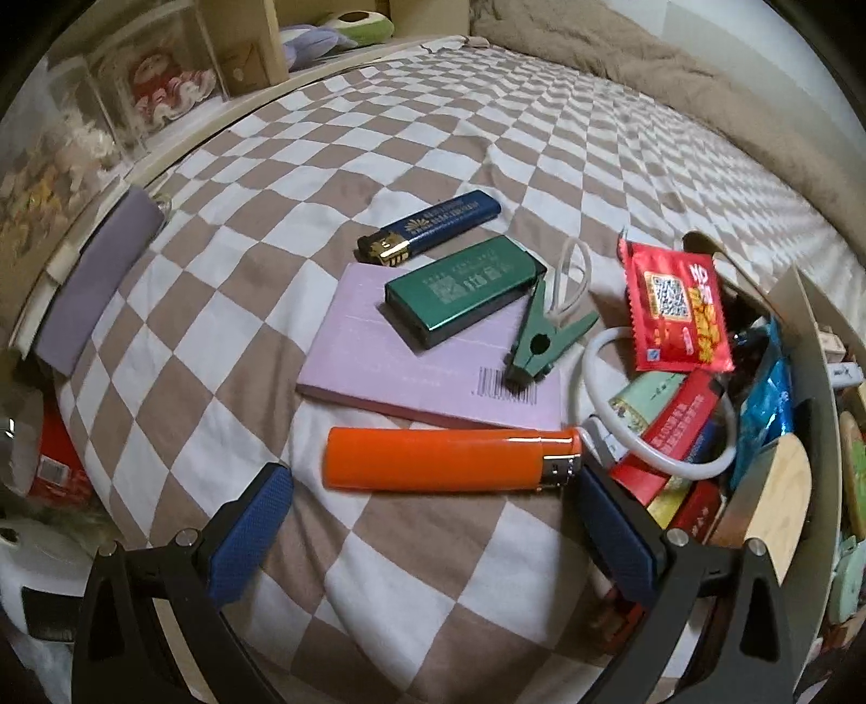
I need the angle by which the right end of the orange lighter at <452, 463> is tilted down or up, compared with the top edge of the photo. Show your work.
Ends: right <583, 457>; left <321, 460>
Result: up by 1°
